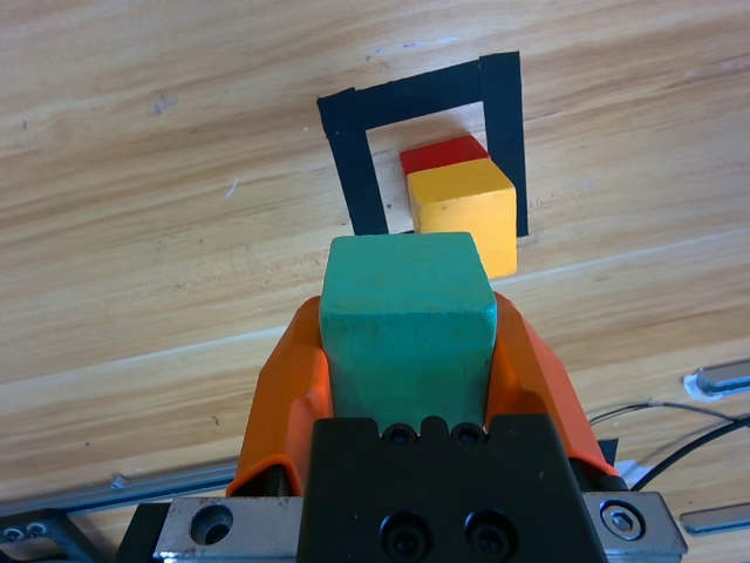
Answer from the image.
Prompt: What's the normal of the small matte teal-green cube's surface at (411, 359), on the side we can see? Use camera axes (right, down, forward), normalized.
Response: (-0.01, 0.48, -0.87)

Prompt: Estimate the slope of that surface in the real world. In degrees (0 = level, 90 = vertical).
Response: 4 deg.

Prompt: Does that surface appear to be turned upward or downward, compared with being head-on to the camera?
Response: Downward.

